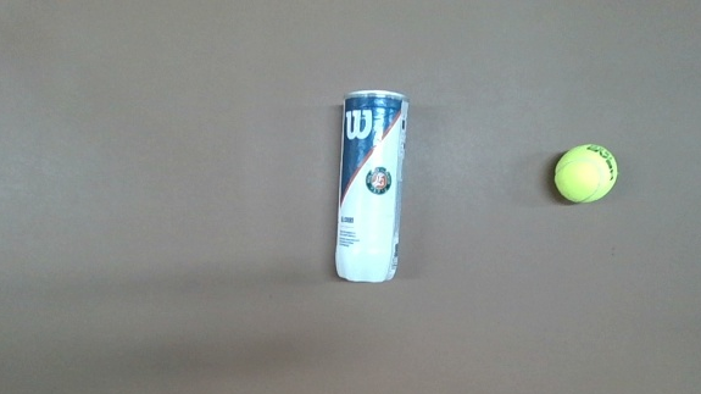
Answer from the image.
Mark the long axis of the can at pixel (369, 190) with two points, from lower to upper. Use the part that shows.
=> (368, 281) and (370, 91)
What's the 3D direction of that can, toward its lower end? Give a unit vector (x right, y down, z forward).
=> x=0.00, y=1.00, z=0.00
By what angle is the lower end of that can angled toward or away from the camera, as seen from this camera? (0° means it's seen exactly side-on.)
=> 1° toward
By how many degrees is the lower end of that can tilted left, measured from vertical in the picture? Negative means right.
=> 1
